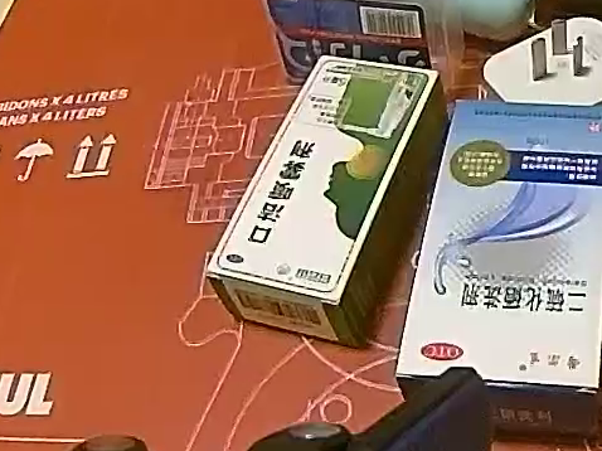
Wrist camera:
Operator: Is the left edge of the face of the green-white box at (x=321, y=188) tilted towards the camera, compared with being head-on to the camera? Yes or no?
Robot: no
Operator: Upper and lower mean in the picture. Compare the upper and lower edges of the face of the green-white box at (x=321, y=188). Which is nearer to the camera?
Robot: the lower edge
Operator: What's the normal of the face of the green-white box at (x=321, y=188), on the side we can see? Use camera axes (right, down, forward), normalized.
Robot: [-0.26, -0.60, -0.76]
